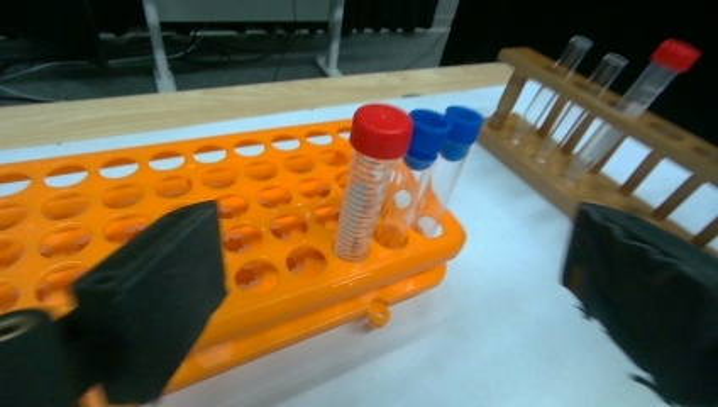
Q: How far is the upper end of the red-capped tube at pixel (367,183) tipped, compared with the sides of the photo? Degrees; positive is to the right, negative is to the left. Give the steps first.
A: Ends: upper (389,105); lower (346,259)
Result: 15
